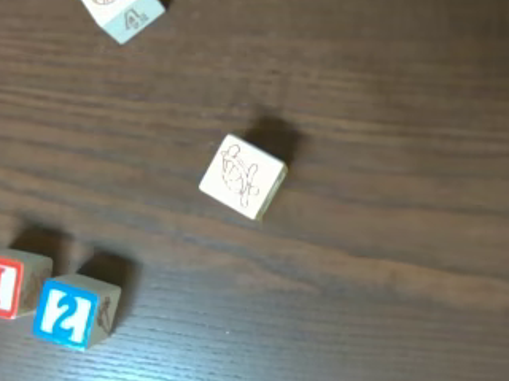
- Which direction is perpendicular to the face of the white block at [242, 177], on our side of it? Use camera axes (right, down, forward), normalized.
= x=-0.15, y=-0.04, z=-0.99
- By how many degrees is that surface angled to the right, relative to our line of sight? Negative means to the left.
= -10
